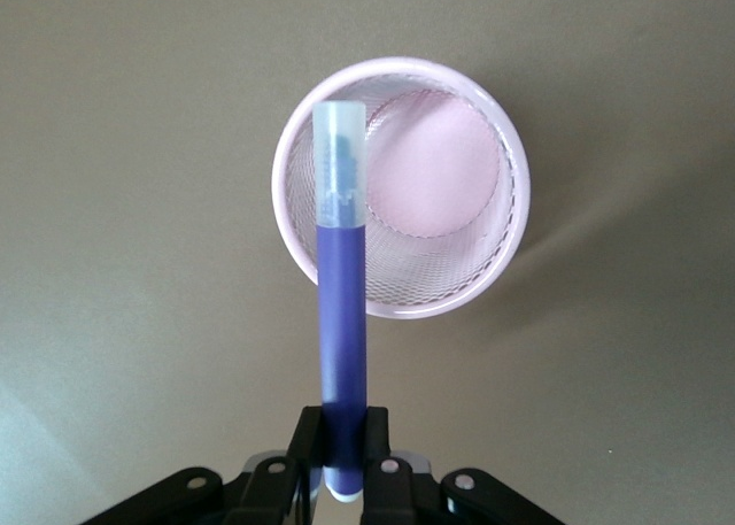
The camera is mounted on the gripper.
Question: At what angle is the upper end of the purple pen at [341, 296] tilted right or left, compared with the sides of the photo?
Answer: left by 1°

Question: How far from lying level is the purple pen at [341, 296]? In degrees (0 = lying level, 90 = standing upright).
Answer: 8°

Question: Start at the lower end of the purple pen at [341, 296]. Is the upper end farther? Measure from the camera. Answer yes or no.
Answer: no

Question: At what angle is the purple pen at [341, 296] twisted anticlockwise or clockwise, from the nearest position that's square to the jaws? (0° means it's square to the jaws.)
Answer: 0°

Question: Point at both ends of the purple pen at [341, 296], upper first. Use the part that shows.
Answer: [337, 101] and [347, 501]

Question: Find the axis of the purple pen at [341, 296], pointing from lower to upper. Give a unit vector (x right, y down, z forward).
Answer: [-0.01, -0.98, -0.18]

